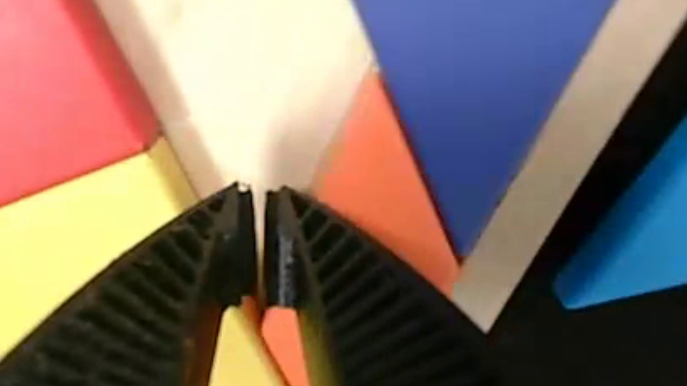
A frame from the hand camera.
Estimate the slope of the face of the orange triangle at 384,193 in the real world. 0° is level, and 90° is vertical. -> 6°
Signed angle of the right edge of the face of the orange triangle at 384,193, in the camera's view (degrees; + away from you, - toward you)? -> -3
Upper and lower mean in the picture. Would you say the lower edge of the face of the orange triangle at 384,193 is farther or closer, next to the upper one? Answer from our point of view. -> farther
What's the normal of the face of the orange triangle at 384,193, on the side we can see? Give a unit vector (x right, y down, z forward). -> [-0.10, 0.49, -0.86]
